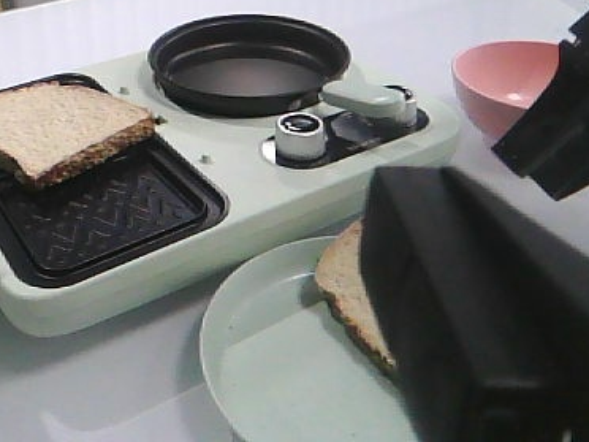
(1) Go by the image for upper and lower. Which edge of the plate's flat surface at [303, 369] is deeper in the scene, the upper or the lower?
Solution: Upper
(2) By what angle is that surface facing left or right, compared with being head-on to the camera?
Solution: Right by 5°
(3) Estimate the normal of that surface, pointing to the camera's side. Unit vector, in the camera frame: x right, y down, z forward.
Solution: [0.06, -0.80, -0.60]
